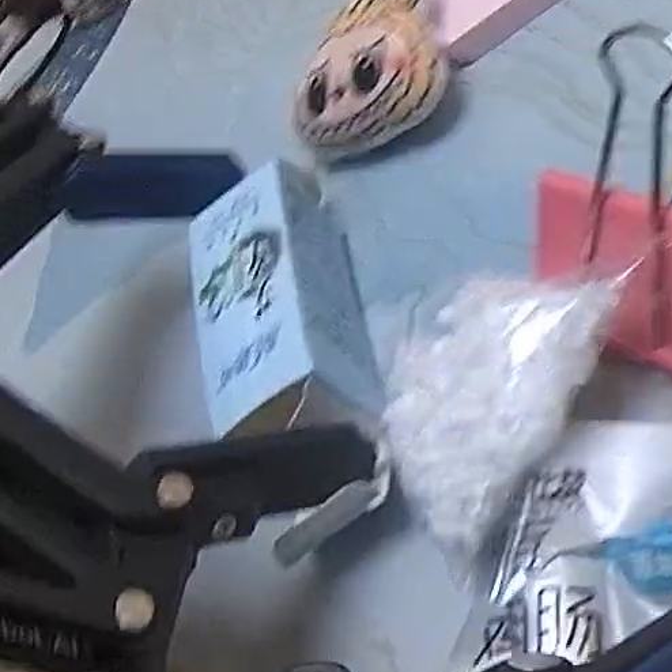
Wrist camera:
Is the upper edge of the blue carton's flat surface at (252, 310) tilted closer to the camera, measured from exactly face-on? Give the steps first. Normal (right, down, forward): (-0.57, -0.48, -0.66)
Result: No
